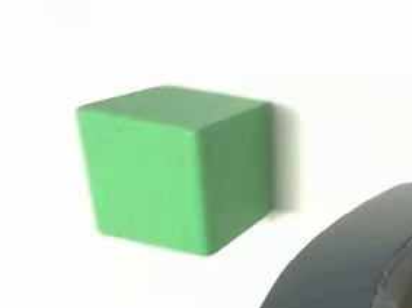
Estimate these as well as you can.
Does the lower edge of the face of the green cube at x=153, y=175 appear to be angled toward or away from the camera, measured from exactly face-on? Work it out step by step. Normal (right, down, forward): [-0.53, 0.27, -0.80]
Result: Away from the camera.
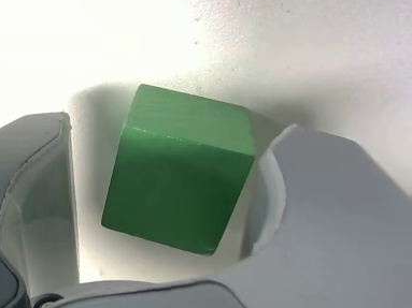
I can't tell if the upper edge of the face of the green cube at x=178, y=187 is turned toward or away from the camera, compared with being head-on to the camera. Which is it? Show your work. Normal (right, down, forward): [0.02, 0.43, -0.90]
Result: Toward the camera.
